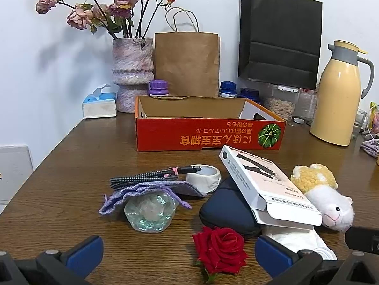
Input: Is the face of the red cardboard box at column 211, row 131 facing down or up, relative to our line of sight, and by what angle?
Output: Down by 24 degrees.
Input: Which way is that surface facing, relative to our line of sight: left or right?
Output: Right.
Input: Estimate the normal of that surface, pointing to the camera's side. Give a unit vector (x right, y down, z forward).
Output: (0.19, 0.43, -0.88)
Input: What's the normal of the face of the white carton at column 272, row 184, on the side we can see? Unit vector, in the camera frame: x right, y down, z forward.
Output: (0.34, -0.89, -0.31)
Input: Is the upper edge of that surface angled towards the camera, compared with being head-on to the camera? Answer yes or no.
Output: No.
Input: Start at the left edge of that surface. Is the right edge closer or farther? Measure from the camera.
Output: Farther.
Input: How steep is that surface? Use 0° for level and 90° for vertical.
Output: 17 degrees.
